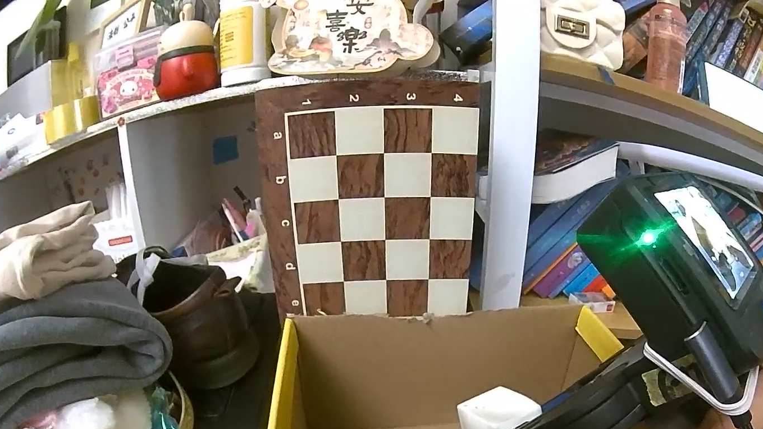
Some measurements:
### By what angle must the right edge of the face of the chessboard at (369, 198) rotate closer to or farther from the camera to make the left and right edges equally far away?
turn it 2 degrees farther from the camera

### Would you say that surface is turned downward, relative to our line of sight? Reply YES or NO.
YES

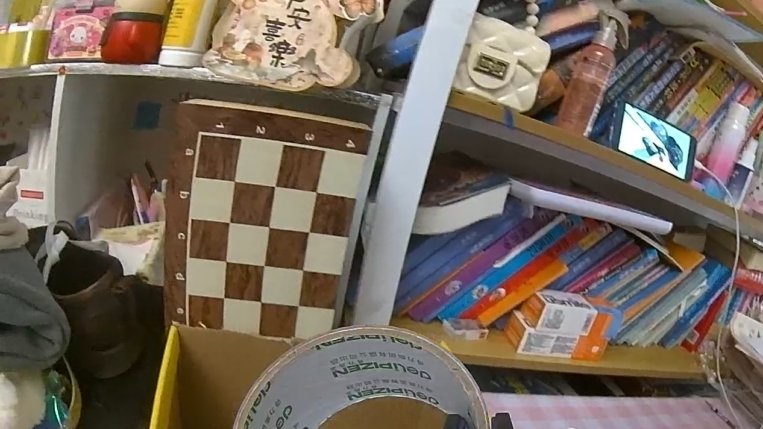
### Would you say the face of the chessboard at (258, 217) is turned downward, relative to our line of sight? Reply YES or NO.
YES

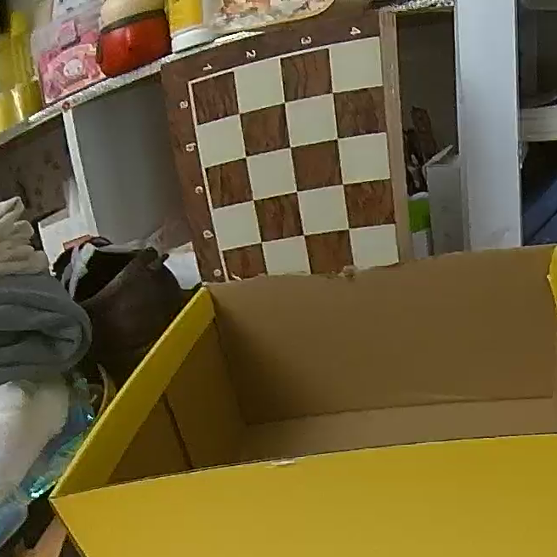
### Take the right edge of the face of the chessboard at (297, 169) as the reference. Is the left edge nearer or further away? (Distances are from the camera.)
further away

